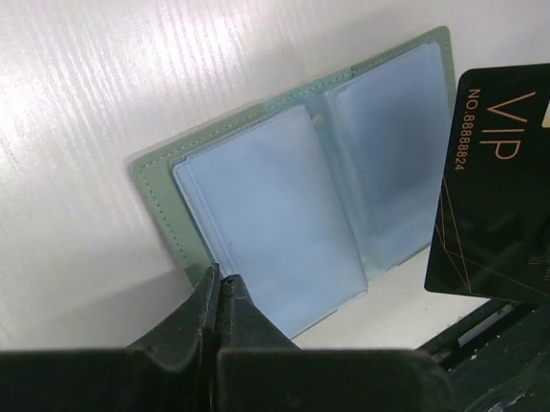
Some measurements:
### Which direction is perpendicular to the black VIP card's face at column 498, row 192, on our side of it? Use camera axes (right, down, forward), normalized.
[-0.45, 0.33, -0.83]

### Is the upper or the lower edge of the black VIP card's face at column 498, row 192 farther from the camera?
The lower edge.

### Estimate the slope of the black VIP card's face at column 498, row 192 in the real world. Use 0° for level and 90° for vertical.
55°.

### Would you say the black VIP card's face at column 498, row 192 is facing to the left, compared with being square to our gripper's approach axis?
Yes.

